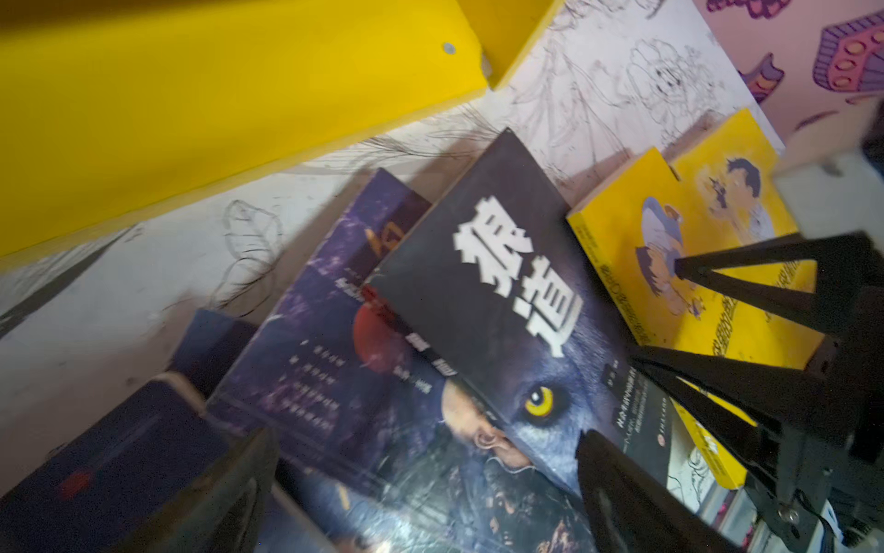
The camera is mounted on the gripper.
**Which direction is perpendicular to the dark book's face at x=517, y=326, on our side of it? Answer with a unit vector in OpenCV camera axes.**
(0.47, -0.27, -0.84)

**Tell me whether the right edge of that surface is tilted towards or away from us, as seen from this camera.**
Away.

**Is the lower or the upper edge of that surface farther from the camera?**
Upper.

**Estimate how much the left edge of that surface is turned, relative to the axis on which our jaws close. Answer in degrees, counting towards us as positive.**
24

